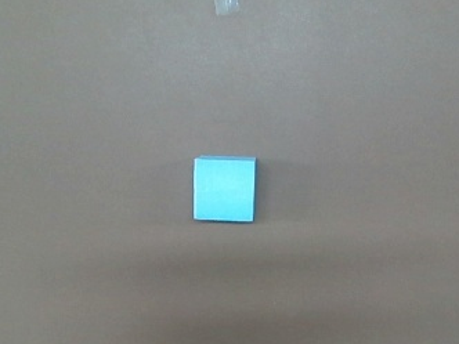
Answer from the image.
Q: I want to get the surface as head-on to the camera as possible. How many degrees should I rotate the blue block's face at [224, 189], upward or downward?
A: Turn it 8° up
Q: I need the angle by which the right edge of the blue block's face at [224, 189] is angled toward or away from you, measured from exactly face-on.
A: 4° toward
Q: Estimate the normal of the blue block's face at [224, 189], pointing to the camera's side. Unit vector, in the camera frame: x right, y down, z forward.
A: x=-0.06, y=0.10, z=-0.99
